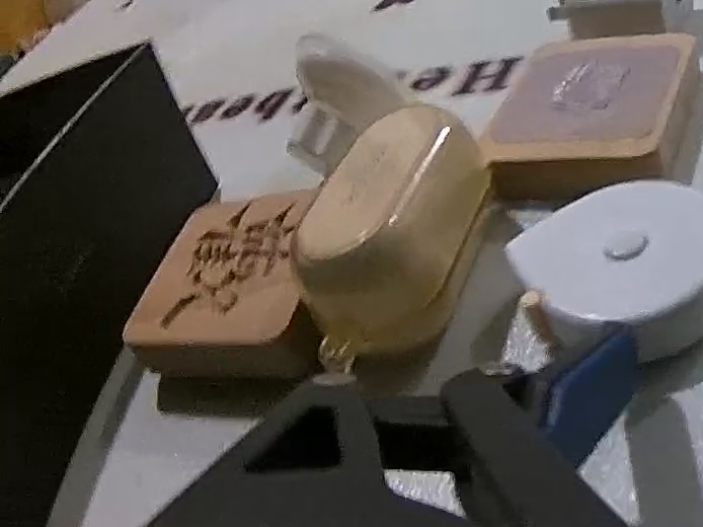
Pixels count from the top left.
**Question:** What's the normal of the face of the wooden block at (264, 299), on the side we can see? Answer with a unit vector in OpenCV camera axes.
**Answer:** x=-0.43, y=-0.72, z=-0.55

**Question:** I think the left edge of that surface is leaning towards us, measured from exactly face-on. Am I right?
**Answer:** no

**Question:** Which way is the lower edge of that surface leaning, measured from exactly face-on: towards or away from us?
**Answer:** towards

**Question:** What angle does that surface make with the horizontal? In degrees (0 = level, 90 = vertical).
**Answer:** 1°

